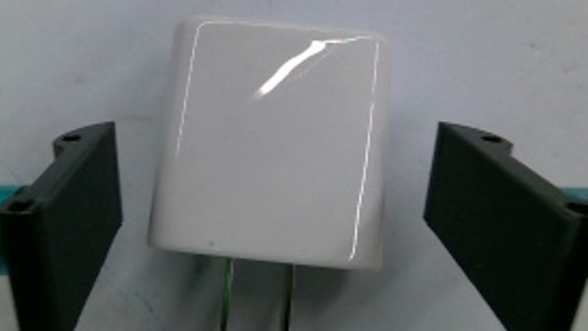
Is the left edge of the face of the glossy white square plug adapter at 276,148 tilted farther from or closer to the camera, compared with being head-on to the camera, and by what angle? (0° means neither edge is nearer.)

4° closer.

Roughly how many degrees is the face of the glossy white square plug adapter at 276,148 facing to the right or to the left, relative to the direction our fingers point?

1° left.

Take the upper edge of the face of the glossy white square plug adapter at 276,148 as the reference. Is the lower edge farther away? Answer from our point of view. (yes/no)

No.

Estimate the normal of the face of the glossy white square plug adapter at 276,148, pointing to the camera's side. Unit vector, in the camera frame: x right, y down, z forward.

x=0.11, y=-0.11, z=-0.99

